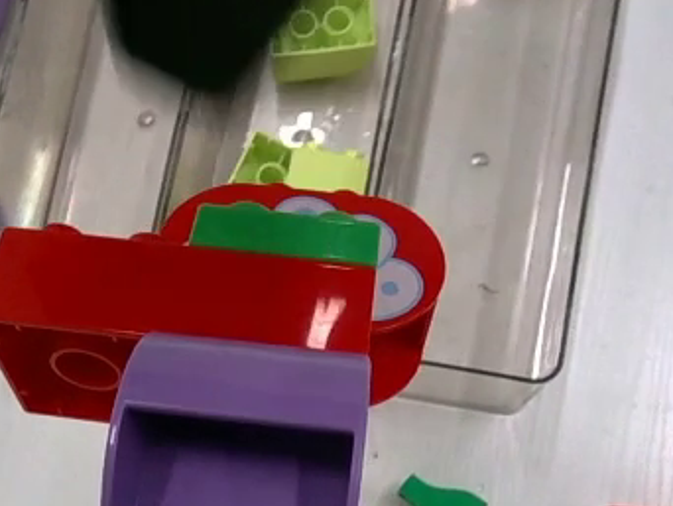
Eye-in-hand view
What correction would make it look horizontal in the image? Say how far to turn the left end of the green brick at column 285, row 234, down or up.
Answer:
turn it 7 deg down
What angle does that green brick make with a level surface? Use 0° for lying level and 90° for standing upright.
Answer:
2 deg
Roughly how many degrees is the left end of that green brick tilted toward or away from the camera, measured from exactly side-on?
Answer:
8 deg away from the camera
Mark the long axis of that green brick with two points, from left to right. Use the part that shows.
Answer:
column 191, row 222 and column 379, row 245
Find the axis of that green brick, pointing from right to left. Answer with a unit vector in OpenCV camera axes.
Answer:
[-0.99, -0.13, 0.07]
